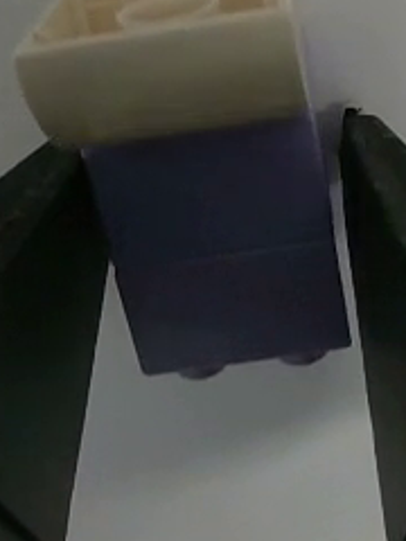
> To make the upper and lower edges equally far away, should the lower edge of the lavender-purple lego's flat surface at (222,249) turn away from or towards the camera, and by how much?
Turn it 37° towards the camera.
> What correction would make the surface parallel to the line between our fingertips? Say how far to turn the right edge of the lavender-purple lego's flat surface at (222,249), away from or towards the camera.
Turn it 1° towards the camera.
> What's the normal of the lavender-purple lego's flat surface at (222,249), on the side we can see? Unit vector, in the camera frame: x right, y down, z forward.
[-0.04, 0.62, -0.79]
